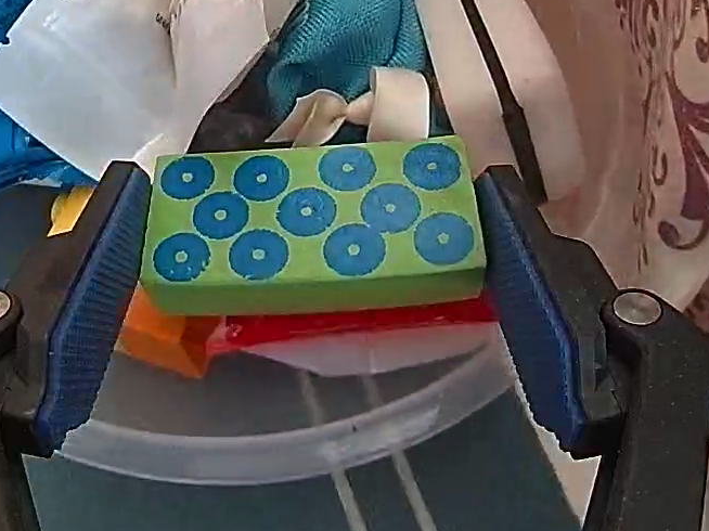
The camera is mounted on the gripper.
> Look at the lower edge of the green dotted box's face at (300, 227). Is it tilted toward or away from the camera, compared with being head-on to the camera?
Toward the camera
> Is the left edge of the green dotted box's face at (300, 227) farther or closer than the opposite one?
Farther
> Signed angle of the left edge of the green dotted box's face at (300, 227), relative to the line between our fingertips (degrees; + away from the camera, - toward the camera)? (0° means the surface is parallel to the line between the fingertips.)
8
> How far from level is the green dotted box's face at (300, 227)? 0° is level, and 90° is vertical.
9 deg
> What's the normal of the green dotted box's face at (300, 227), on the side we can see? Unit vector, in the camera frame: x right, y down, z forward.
[-0.08, -0.32, -0.94]
